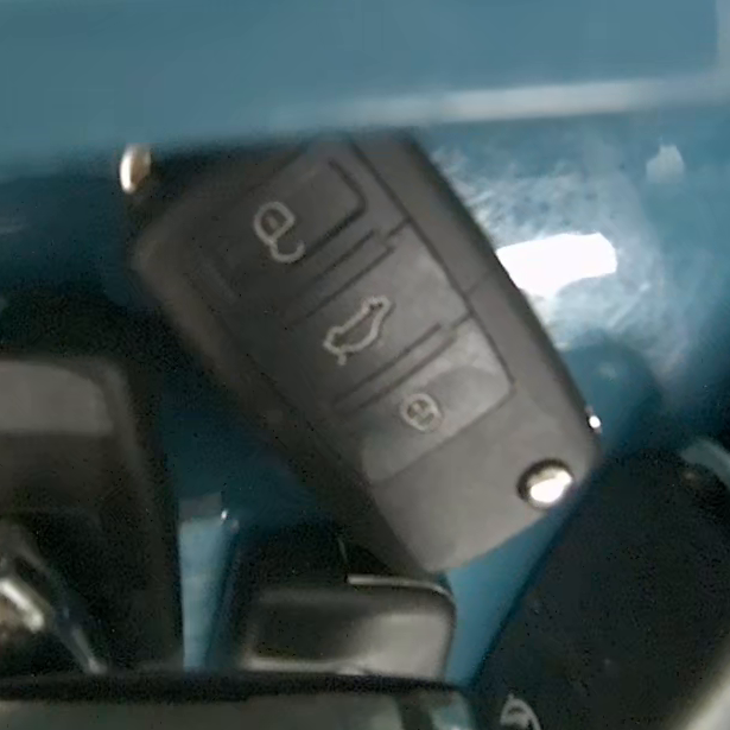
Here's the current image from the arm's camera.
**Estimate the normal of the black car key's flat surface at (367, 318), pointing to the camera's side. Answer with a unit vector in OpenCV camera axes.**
(0.20, 0.46, -0.87)

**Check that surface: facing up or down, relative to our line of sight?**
down

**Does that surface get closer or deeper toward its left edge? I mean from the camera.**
closer

